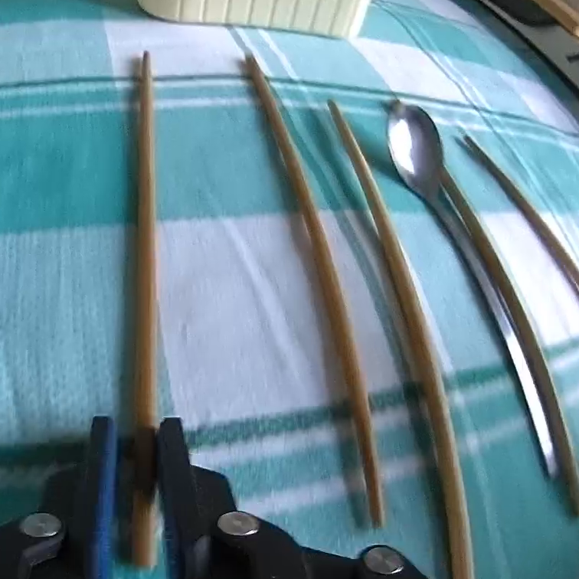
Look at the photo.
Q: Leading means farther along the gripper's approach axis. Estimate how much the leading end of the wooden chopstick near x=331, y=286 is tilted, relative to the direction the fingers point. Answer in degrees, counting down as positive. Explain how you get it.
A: Ends: upper x=248, y=55; lower x=378, y=527
Axis, lower to upper (right, down, forward): (-0.19, -0.84, 0.50)
Fingers: (-0.33, -0.22, 0.92)
Result: -45
